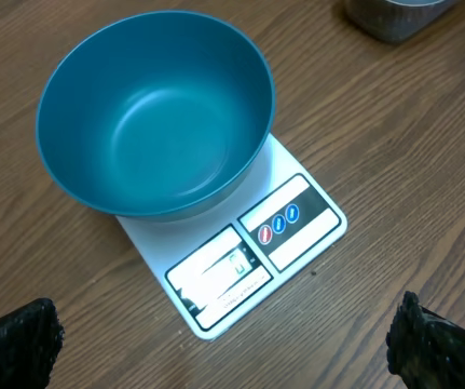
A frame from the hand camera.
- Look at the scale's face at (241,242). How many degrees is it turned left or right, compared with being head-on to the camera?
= 0 degrees
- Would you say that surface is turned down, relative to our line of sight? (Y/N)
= N
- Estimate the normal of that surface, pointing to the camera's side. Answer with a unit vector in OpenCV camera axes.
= x=-0.03, y=-0.30, z=-0.95
